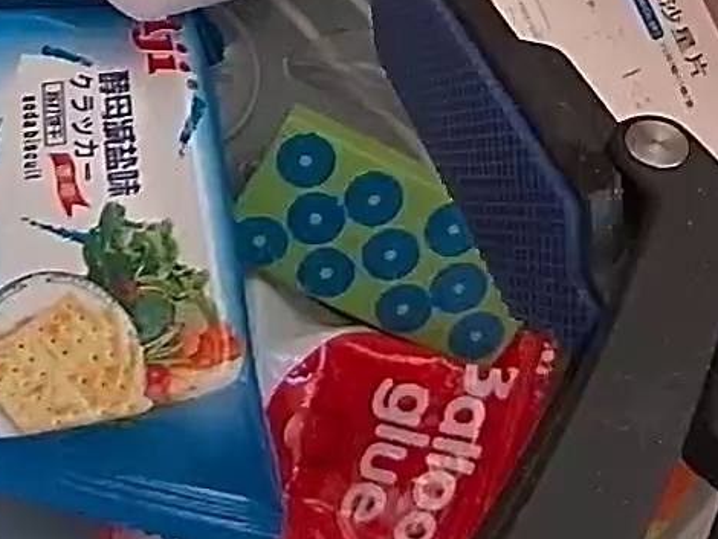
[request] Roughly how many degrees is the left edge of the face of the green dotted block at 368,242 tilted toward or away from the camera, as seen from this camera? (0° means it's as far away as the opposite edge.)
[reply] Toward the camera by 2°
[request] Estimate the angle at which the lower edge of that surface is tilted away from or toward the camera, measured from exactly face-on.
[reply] Away from the camera by 17°
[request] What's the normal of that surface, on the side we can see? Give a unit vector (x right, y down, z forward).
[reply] x=0.02, y=0.33, z=-0.95
